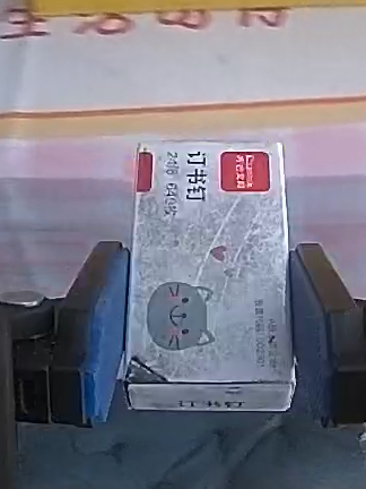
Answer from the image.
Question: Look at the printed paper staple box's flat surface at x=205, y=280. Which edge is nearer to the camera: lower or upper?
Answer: lower

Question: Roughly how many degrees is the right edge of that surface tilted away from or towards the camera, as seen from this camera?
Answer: towards by 2 deg

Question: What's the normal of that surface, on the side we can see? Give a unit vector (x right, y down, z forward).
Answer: x=-0.05, y=-0.56, z=-0.83

